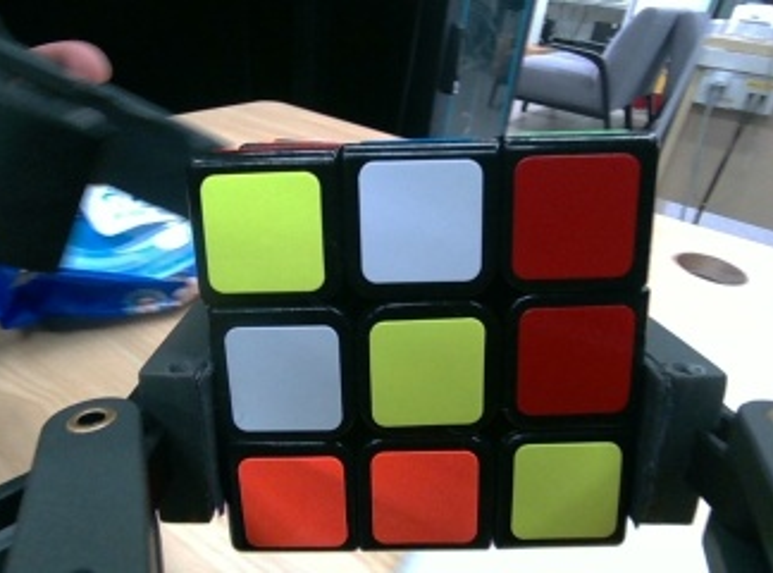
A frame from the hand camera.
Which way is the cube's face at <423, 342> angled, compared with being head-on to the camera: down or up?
Down.
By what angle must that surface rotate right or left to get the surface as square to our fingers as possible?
0 deg.
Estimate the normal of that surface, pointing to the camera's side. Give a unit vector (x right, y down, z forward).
[0.04, 0.26, -0.97]
